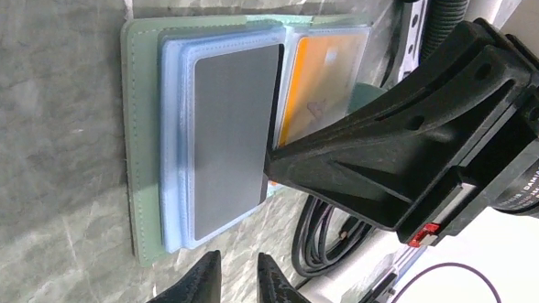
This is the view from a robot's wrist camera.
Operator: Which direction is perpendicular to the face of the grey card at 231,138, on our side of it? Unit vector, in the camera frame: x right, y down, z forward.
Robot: [0.77, 0.36, -0.53]
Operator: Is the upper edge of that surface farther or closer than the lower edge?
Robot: closer
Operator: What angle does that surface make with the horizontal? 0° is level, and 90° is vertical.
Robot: 1°
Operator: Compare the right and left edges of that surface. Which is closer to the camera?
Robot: left
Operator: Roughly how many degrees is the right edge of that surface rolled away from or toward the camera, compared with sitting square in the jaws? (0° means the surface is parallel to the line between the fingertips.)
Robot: away by 49°
